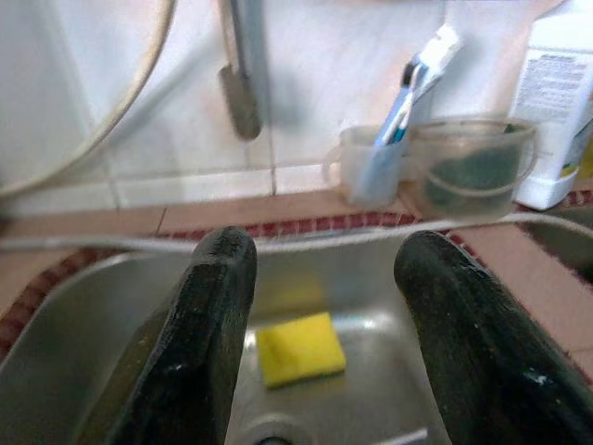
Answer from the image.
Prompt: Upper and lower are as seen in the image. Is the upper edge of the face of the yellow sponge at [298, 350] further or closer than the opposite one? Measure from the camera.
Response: further

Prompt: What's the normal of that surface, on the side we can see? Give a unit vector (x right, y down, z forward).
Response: x=0.00, y=-0.70, z=-0.71

